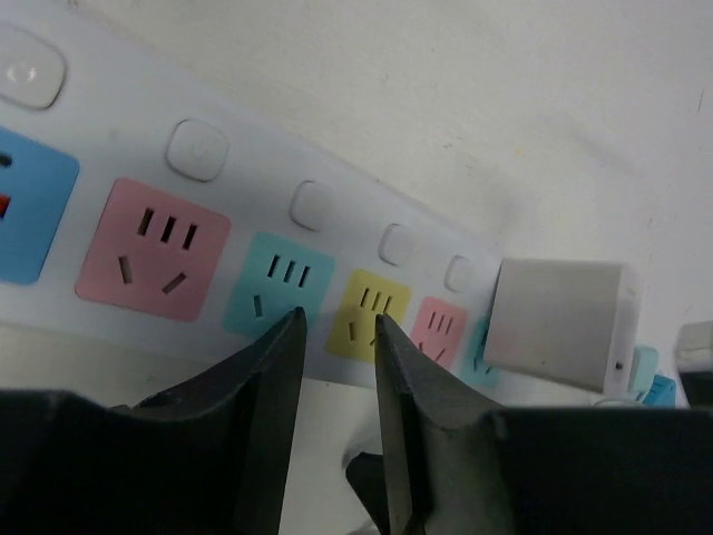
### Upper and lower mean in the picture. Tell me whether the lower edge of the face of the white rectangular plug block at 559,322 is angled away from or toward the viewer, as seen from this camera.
Toward

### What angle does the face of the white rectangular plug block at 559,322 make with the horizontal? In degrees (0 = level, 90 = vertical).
90°

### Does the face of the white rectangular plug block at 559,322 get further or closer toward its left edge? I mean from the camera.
Further

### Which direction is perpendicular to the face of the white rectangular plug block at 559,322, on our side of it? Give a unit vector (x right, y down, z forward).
[-0.72, -0.33, -0.61]

